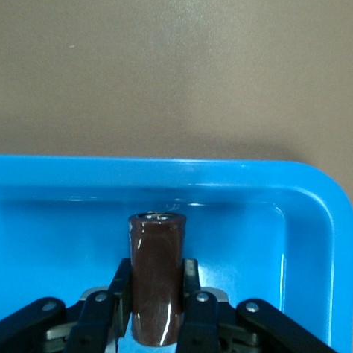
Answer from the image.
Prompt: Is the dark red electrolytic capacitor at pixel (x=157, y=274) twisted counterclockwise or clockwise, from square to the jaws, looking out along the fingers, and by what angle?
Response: 0°

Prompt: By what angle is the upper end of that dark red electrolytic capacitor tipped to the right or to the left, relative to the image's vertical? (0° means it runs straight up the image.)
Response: 1° to the left

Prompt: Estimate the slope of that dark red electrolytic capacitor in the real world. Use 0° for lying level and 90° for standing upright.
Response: 2°

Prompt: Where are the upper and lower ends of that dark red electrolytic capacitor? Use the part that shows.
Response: (x=156, y=212) and (x=158, y=345)

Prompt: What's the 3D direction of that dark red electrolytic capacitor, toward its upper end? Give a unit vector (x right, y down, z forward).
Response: x=-0.01, y=-1.00, z=0.02

